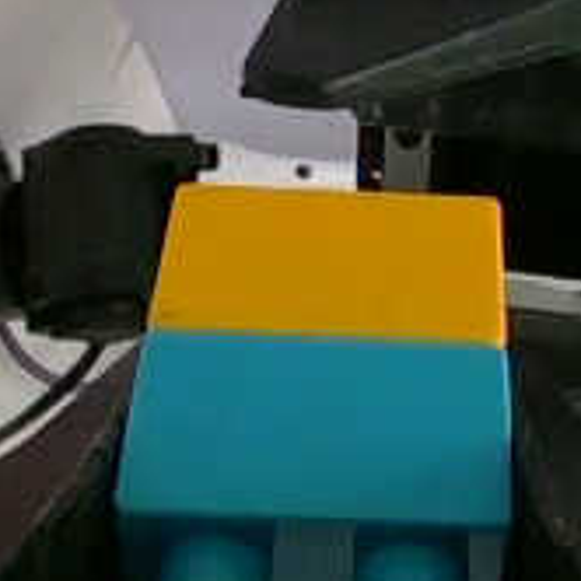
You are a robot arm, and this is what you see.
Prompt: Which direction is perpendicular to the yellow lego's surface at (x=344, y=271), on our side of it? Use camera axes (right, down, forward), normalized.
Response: x=-0.02, y=-0.66, z=-0.75

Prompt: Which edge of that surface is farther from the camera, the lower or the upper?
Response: upper

